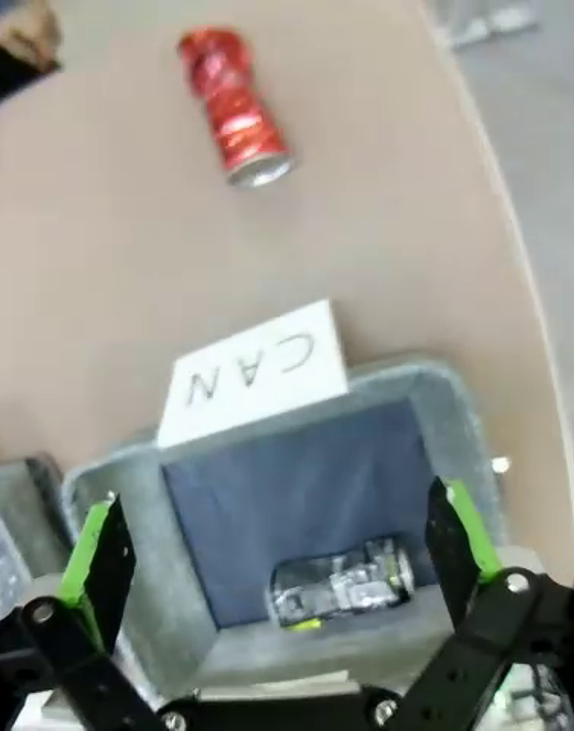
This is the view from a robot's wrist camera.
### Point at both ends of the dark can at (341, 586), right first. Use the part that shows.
(411, 569) and (269, 601)

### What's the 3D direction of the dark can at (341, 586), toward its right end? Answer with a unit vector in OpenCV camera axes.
x=0.94, y=-0.30, z=-0.19

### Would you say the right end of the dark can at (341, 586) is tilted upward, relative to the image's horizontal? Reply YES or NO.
YES

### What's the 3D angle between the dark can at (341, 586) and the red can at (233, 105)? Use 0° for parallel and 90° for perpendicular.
89°

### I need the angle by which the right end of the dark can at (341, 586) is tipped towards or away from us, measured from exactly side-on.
towards by 11°

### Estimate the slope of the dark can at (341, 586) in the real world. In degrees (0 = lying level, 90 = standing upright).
2°

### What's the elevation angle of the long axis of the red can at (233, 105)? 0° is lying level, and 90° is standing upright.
1°

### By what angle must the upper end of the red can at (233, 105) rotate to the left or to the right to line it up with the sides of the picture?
turn it right by 19°

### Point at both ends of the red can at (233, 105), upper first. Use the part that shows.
(206, 26) and (260, 185)

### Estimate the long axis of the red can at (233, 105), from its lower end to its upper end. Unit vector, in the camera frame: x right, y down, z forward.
x=-0.29, y=-0.96, z=-0.01

